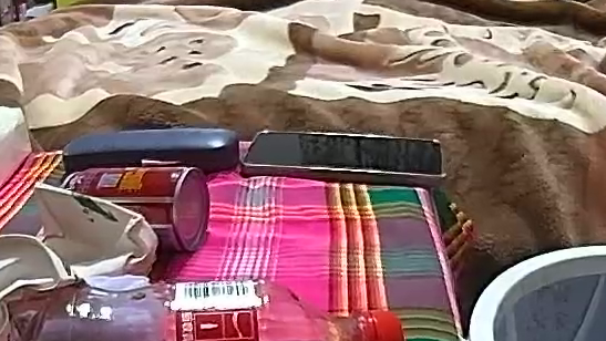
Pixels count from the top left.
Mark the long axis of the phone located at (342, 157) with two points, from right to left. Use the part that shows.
(443, 164) and (241, 153)
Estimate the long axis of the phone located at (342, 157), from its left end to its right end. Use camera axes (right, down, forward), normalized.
(0.99, 0.05, -0.14)
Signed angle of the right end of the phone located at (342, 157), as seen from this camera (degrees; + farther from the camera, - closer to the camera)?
-5
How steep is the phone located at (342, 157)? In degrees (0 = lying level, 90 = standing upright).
0°
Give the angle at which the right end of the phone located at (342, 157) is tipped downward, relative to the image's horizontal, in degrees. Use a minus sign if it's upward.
3
